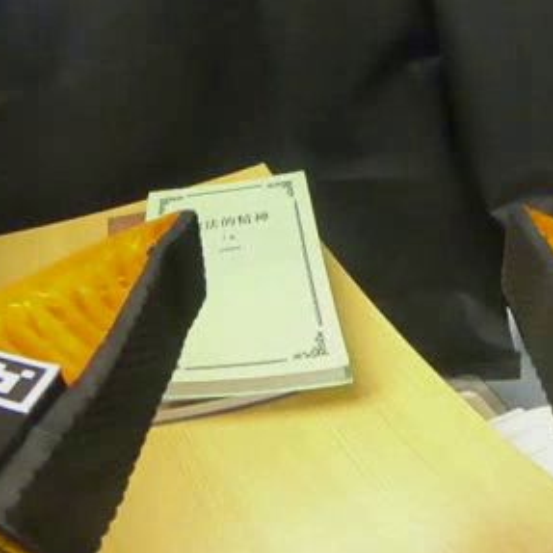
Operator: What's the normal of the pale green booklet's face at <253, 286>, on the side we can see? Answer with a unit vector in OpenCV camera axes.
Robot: [-0.29, -0.54, -0.79]
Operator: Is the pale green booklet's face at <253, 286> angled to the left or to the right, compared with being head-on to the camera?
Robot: left
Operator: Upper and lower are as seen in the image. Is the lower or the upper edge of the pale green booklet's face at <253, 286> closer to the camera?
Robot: lower
